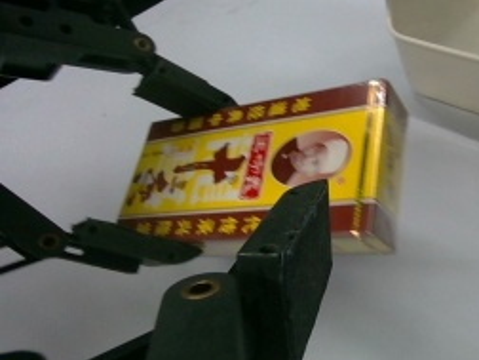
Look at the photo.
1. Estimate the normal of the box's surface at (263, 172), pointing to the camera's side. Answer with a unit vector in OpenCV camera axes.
(-0.64, -0.39, -0.66)
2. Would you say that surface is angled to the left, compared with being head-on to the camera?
Yes.
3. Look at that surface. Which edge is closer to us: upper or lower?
Lower.
